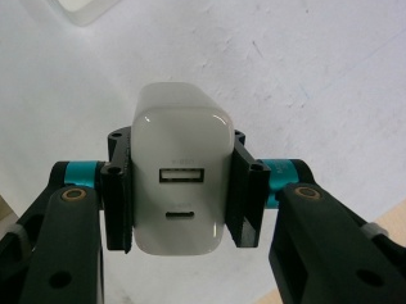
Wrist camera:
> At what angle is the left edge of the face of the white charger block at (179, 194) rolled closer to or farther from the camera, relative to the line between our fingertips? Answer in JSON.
{"direction": "none", "degrees": 0}
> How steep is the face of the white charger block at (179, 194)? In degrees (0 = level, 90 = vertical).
11°
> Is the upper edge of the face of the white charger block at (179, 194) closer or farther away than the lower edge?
closer
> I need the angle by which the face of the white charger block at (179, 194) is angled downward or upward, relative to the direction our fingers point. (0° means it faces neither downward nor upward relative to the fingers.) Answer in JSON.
{"direction": "up", "degrees": 1}
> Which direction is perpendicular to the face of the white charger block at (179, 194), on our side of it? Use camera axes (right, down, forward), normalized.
(0.19, 0.29, -0.94)
